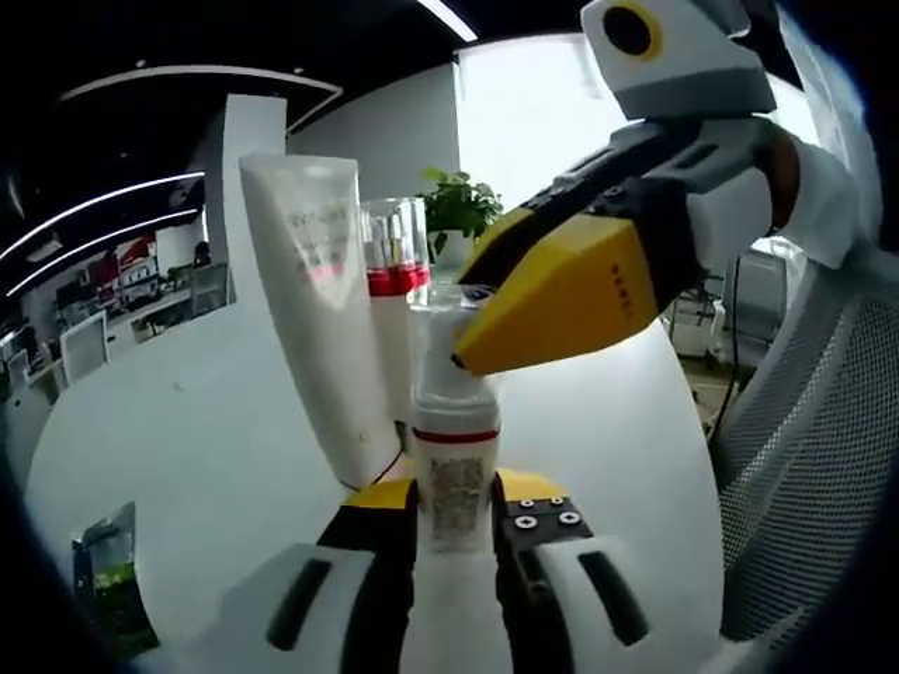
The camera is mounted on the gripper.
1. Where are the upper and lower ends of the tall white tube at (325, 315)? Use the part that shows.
(301, 144) and (377, 481)
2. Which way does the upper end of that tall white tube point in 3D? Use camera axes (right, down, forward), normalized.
x=-0.11, y=-0.93, z=-0.35
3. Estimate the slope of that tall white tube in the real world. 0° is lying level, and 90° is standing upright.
87°
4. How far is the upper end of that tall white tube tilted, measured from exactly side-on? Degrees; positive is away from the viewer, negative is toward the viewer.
-17
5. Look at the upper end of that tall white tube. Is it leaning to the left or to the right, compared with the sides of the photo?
to the left
